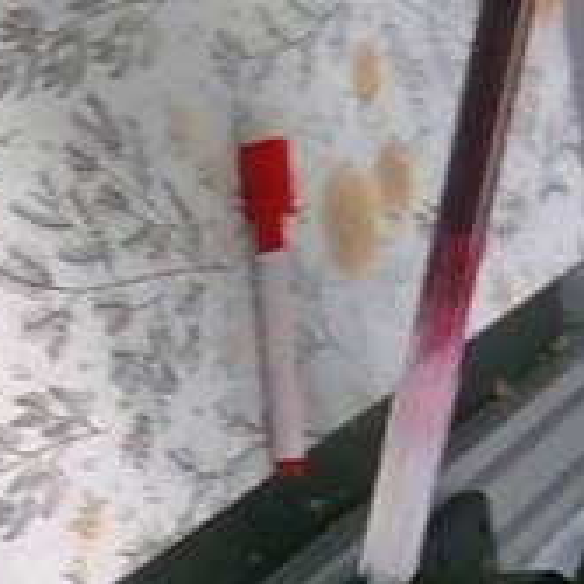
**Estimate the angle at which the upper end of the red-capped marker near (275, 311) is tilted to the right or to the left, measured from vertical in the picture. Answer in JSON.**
{"direction": "left", "degrees": 4}

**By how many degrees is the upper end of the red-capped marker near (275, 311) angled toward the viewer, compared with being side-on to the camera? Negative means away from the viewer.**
4

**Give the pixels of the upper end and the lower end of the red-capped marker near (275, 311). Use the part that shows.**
(262, 138) and (288, 475)

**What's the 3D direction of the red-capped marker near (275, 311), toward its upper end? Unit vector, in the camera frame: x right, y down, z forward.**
(-0.11, -0.99, -0.05)

